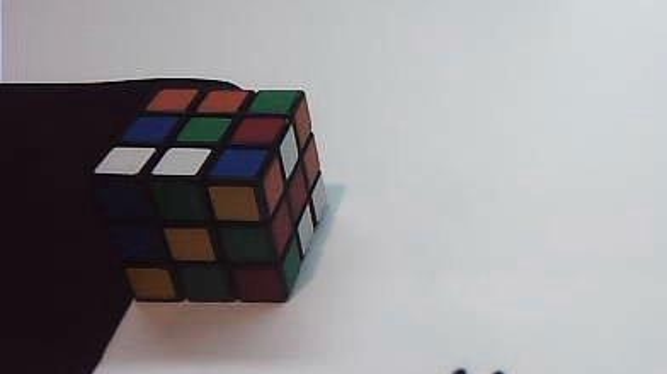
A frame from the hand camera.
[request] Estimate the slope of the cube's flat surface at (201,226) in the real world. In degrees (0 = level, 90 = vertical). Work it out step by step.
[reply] Normal (right, down, forward): (-0.22, 0.61, -0.76)
Up: (-0.14, -0.78, -0.61)
Result: 88 degrees
